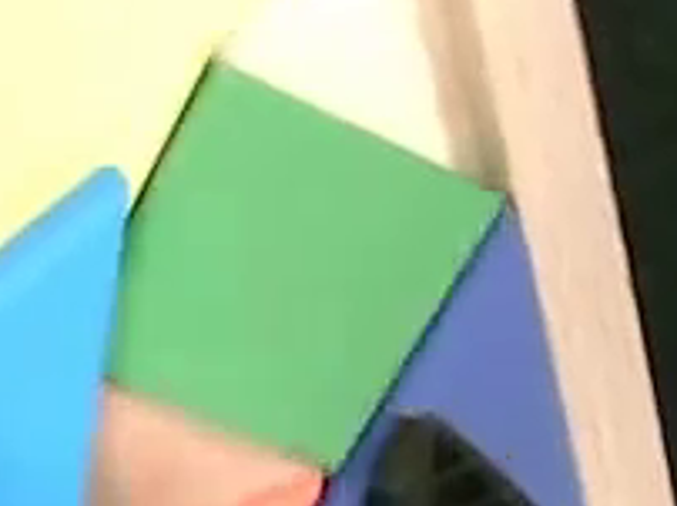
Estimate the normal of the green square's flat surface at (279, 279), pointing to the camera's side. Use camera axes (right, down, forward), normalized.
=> (0.37, 0.30, -0.88)
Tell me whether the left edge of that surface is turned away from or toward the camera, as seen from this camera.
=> Toward the camera.
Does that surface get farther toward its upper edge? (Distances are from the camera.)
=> No.
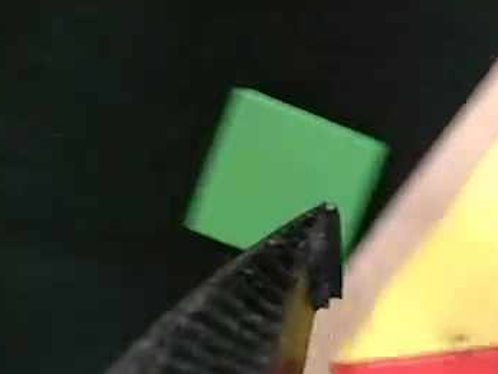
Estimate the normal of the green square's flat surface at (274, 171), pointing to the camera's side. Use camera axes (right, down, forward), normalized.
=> (-0.22, 0.14, -0.97)
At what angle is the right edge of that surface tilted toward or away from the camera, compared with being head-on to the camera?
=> 10 deg toward the camera.
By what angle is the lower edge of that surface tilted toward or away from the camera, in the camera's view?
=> 7 deg away from the camera.
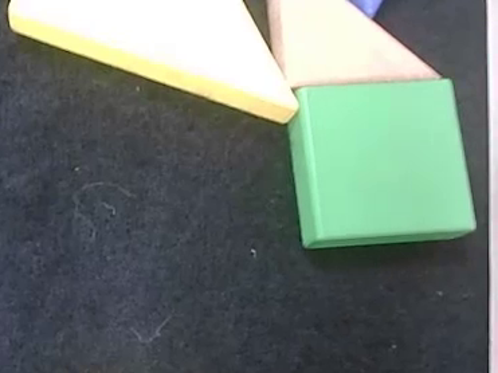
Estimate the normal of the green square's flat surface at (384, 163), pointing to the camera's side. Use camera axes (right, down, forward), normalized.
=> (0.27, -0.31, -0.91)
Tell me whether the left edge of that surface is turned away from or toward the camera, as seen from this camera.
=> Toward the camera.
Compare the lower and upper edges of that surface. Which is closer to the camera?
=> The lower edge.
